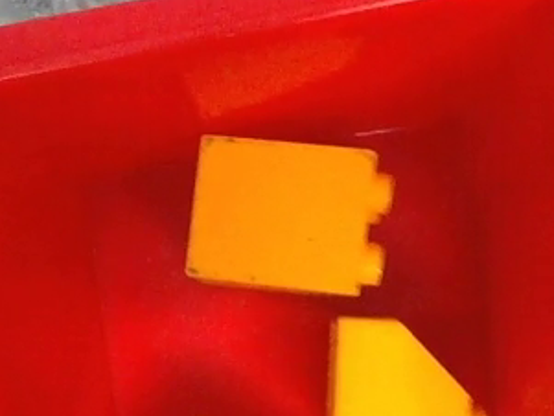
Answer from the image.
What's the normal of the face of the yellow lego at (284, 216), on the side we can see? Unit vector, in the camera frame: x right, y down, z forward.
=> [0.01, -0.11, -0.99]
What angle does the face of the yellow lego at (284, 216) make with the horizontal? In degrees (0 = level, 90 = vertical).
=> 3°
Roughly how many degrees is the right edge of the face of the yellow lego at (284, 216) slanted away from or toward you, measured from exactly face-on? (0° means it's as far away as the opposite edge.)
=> away from me by 1°
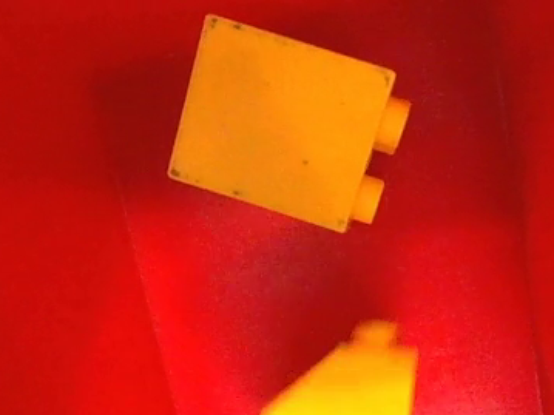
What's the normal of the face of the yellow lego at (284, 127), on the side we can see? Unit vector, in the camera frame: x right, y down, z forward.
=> [-0.14, 0.01, -0.99]
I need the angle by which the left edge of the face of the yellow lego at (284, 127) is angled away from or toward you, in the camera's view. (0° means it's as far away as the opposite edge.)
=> away from me by 7°
